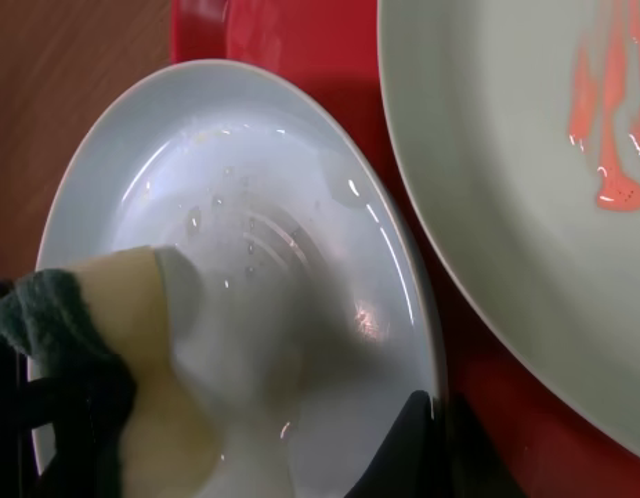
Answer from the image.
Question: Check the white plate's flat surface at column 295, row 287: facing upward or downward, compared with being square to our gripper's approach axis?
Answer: up

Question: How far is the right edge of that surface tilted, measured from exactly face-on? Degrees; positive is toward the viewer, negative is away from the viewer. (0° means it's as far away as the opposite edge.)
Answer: 45

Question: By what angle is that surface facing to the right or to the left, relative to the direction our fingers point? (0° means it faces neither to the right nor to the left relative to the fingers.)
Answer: left by 30°

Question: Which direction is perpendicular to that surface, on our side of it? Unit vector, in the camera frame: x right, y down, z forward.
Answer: [-0.67, -0.01, -0.74]

